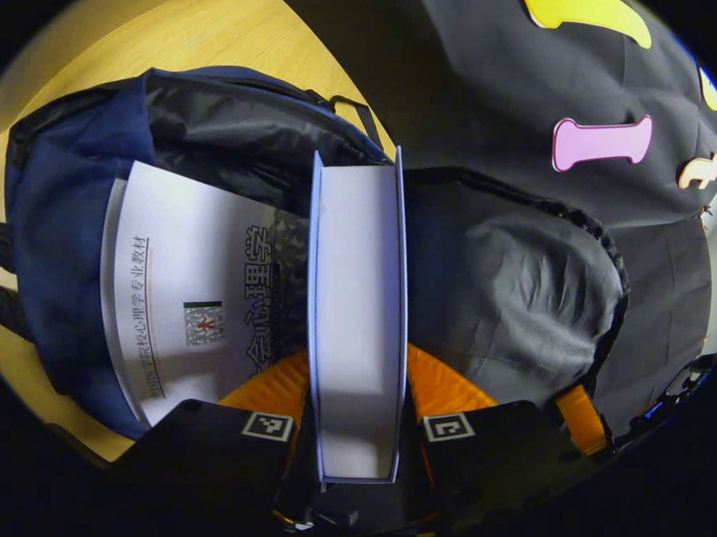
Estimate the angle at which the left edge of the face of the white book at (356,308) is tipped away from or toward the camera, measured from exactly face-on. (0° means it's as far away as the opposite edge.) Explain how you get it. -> Normal (right, down, forward): (-0.06, -0.15, -0.99)
Result: away from the camera by 4°
